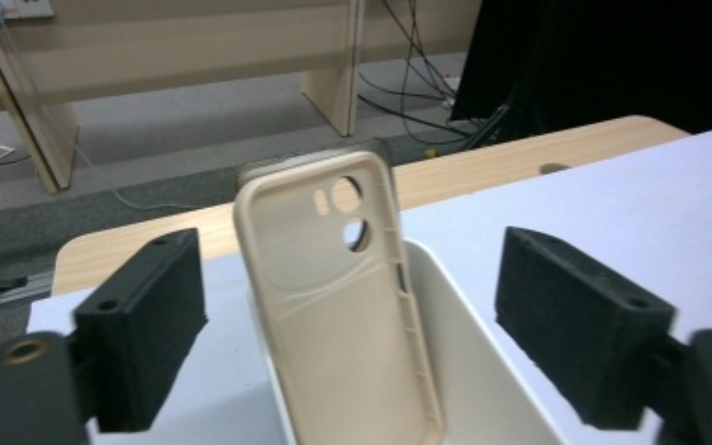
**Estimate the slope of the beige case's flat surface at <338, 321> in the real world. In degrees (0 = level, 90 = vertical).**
57°

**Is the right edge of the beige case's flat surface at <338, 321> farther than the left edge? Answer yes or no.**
Yes

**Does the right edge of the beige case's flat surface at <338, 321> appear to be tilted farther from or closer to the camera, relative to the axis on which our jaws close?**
Farther from the camera

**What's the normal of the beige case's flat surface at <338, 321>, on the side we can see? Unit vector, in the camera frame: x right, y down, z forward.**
(0.57, 0.04, -0.82)

